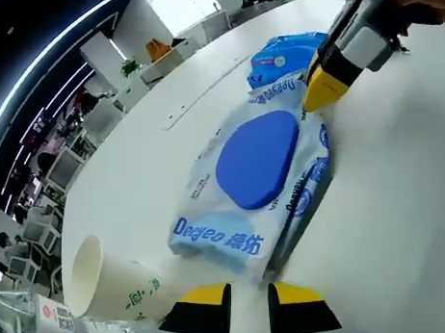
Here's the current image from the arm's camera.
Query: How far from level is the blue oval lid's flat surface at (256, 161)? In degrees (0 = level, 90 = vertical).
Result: 4°
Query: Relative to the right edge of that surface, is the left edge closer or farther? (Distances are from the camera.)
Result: Farther
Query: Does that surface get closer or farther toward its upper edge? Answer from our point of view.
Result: Farther
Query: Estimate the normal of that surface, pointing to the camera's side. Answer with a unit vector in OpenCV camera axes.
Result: (-0.51, -0.56, -0.65)
